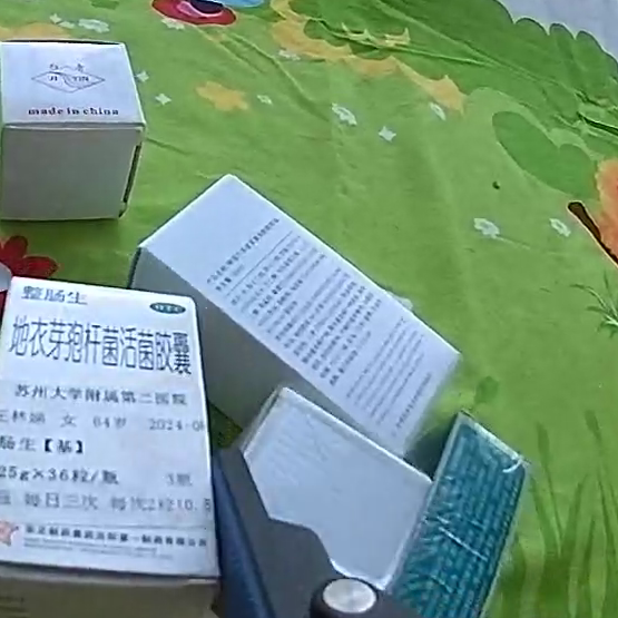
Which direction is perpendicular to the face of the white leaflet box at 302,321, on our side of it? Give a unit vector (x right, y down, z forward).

x=0.37, y=-0.55, z=-0.75

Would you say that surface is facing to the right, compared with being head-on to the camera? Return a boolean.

true

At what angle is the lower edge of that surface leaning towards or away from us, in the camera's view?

towards by 35°

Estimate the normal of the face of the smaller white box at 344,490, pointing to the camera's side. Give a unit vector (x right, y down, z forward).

x=0.38, y=-0.52, z=-0.76

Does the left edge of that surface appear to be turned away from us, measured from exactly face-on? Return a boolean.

false

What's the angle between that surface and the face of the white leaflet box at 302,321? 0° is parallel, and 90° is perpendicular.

2°

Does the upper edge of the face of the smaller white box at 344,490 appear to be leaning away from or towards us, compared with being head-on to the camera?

away

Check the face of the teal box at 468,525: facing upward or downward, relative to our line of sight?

up

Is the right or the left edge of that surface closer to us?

left

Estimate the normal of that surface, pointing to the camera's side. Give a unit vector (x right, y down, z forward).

x=0.42, y=-0.53, z=-0.74

